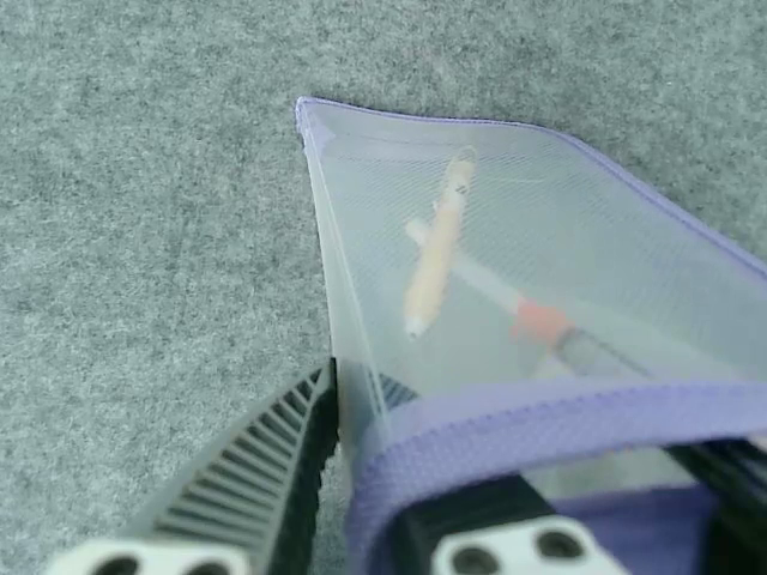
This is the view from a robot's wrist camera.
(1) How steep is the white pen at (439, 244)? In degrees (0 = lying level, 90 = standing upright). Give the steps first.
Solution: Ends: upper (467, 146); lower (412, 338)
Axis, lower to upper (right, down, forward): x=0.28, y=-0.95, z=0.10
Up: x=0.11, y=0.00, z=-0.99
Result: 4 degrees
